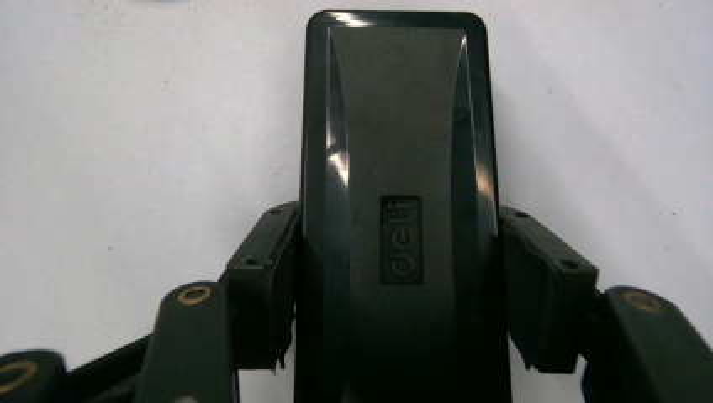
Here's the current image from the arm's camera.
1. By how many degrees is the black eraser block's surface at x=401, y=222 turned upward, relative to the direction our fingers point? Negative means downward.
28
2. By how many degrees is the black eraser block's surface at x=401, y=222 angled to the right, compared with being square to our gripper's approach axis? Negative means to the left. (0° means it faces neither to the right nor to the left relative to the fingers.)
0
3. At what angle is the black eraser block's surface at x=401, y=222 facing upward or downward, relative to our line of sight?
7° up.
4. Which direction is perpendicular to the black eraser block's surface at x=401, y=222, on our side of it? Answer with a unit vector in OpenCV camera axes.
[0.00, -0.17, -0.98]
